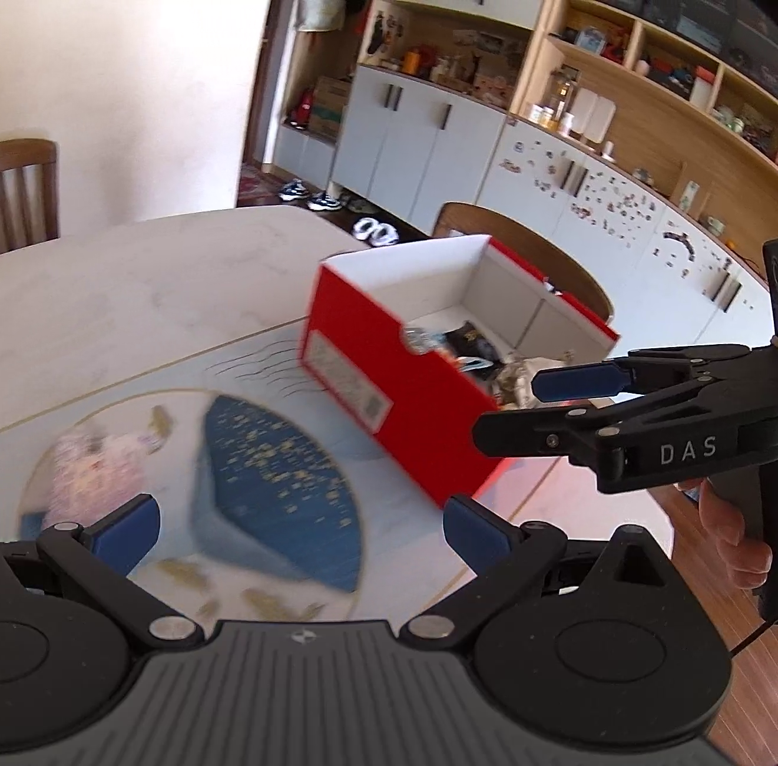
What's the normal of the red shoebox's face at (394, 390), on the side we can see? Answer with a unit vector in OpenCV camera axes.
x=-0.66, y=0.31, z=-0.69

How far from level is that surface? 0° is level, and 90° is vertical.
89°.

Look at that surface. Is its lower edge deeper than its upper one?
Yep.

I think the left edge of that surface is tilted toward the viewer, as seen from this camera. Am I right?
Nope.

